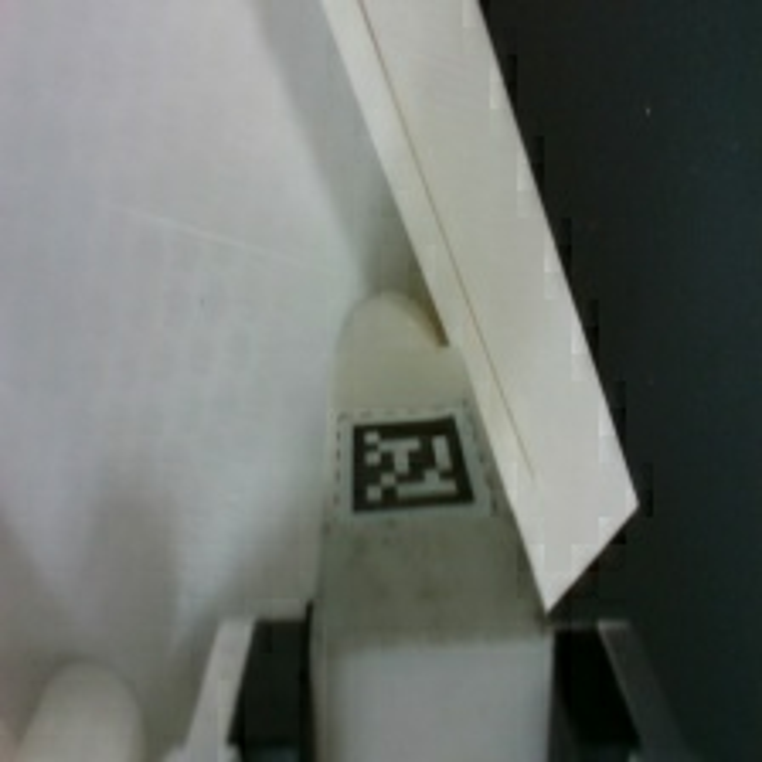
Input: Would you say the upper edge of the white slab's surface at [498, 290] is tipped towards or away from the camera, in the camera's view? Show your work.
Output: Normal (right, down, forward): (0.04, 0.34, -0.94)
Result: Towards.
